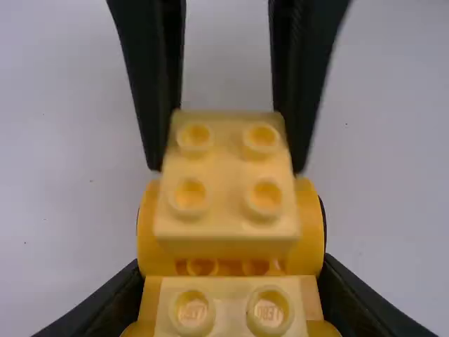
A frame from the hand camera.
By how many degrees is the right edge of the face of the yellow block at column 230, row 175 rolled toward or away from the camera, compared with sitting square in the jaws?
1 degree away from the camera.
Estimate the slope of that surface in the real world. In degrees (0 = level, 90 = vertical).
6 degrees.
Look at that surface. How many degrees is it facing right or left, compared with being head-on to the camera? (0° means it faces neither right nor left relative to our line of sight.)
1 degree right.
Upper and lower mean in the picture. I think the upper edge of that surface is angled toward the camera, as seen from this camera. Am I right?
No.
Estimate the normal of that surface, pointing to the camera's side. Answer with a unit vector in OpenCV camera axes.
x=-0.01, y=-0.53, z=-0.85
